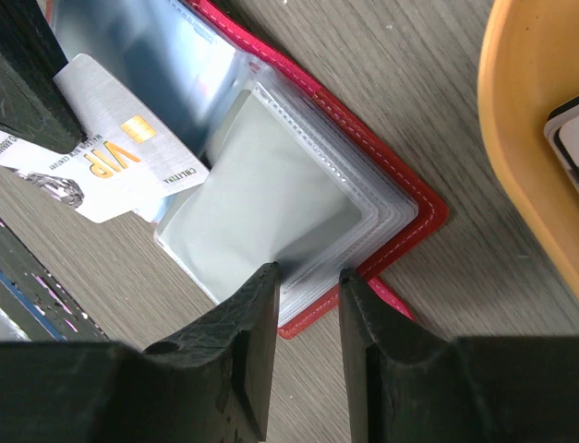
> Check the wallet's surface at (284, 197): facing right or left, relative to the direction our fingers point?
left
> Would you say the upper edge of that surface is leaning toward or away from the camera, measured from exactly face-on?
toward the camera
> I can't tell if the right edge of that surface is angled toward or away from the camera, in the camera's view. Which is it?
toward the camera
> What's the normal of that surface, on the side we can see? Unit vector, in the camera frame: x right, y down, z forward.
x=-0.48, y=0.40, z=-0.78
